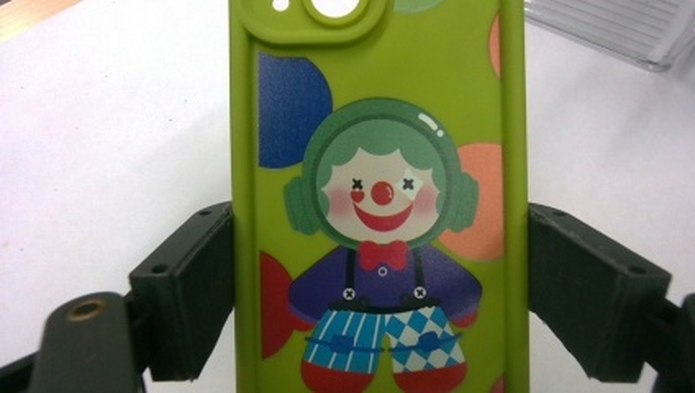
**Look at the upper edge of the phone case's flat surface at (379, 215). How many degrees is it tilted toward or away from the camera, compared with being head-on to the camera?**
3° toward

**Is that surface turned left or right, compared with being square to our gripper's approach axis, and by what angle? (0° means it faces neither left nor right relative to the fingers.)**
1° right

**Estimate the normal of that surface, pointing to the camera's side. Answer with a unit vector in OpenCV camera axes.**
x=0.01, y=0.01, z=-1.00

